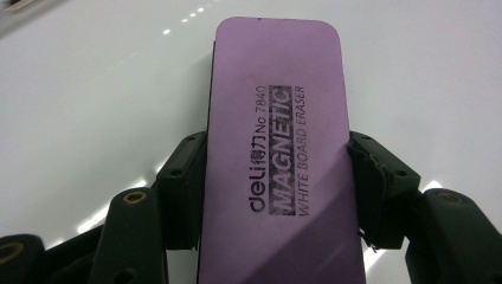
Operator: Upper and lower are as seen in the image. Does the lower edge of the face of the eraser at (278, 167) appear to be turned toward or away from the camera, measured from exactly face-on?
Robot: Toward the camera.
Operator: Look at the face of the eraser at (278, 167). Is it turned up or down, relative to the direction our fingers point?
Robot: Up.
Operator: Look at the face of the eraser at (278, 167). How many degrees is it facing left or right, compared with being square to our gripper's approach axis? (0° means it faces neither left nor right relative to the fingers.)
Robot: Right by 2°.
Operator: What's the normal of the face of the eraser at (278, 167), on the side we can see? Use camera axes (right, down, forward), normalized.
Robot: [0.03, -0.30, -0.95]
